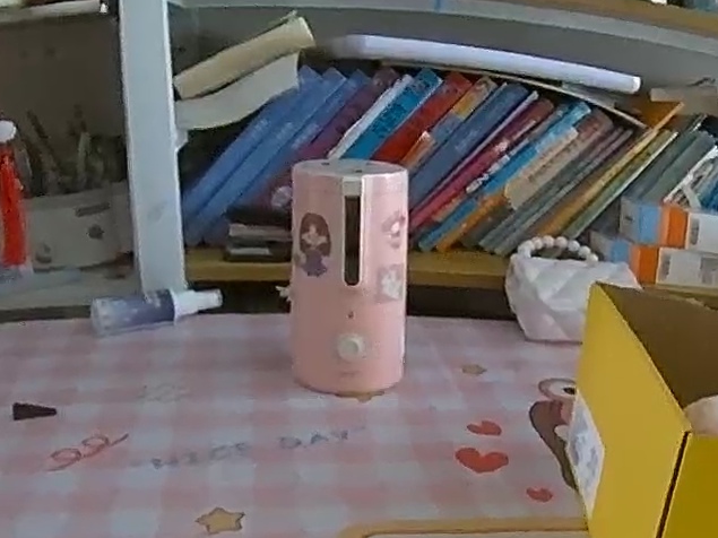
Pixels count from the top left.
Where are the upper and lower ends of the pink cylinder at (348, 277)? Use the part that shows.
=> (352, 160) and (342, 395)
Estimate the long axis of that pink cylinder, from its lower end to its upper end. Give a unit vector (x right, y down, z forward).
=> x=0.05, y=-0.97, z=-0.25
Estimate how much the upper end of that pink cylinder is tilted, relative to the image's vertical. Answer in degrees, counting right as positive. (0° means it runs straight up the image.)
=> 2
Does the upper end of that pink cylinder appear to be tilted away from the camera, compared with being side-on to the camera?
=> No.
